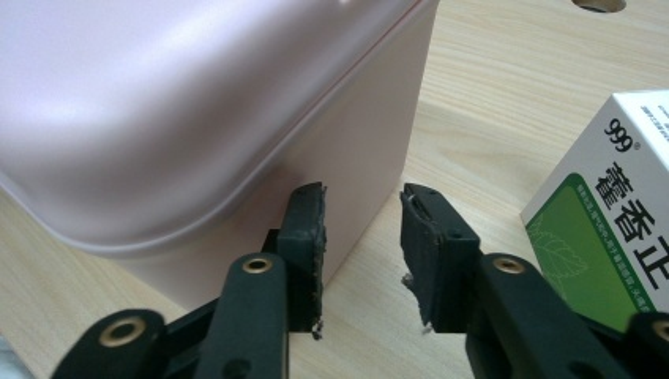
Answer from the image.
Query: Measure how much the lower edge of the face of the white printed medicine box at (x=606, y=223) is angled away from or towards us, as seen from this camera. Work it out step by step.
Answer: Normal (right, down, forward): [-1.00, 0.04, 0.03]
Result: 6° away
